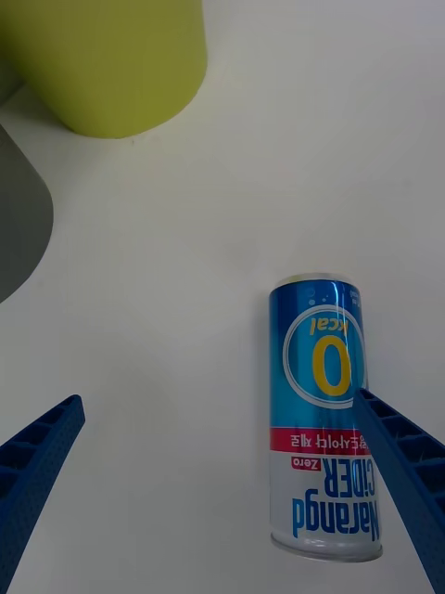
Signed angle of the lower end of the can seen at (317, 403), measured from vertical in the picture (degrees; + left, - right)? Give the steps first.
Ends: lower (319, 558); upper (316, 274)
Result: -1

